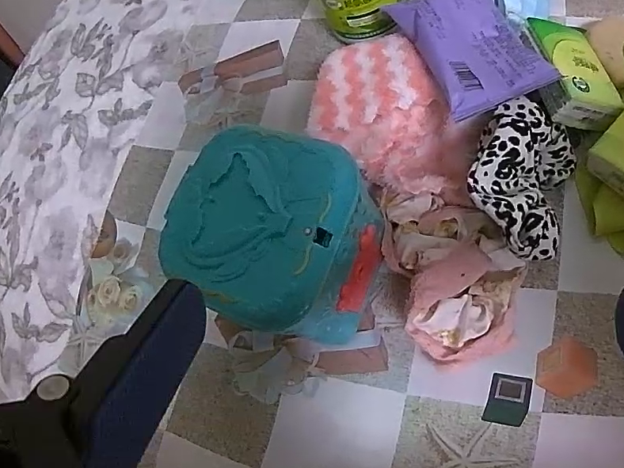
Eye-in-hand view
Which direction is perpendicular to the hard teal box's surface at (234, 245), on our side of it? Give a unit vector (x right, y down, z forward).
x=-0.34, y=-0.30, z=-0.89
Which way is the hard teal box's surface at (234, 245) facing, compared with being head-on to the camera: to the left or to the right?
to the left
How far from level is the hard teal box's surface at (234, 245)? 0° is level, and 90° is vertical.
4°
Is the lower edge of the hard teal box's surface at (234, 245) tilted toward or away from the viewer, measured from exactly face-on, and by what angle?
toward the viewer by 19°
